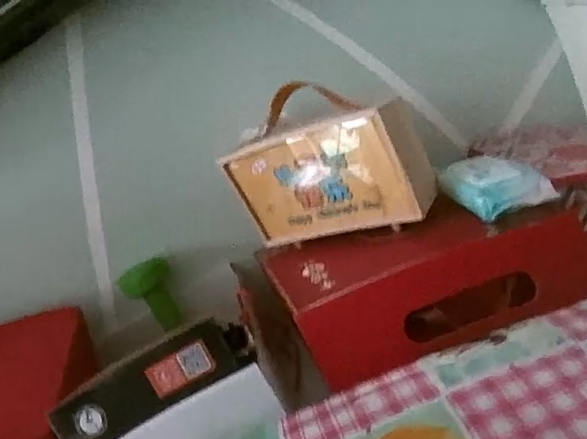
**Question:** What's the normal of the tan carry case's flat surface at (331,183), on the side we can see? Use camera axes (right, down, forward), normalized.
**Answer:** x=-0.38, y=0.40, z=-0.83

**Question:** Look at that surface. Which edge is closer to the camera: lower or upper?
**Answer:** Upper

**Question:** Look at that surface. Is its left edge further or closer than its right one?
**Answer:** Further

